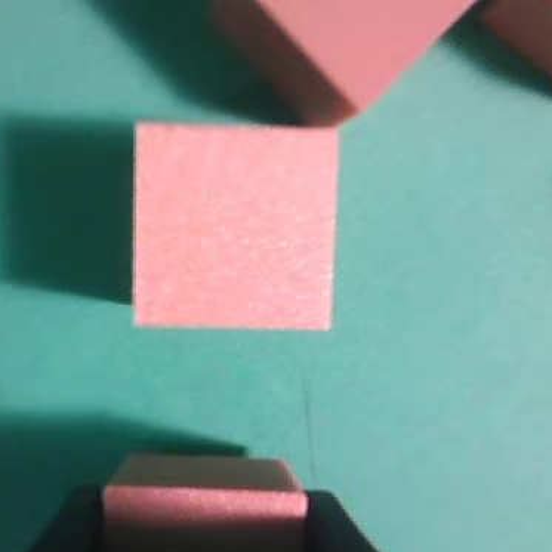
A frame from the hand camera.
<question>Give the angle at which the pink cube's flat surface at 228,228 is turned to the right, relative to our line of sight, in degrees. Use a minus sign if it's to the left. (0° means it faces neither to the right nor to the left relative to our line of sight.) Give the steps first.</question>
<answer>Normal (right, down, forward): (0.16, 0.03, -0.99)
Result: 6</answer>
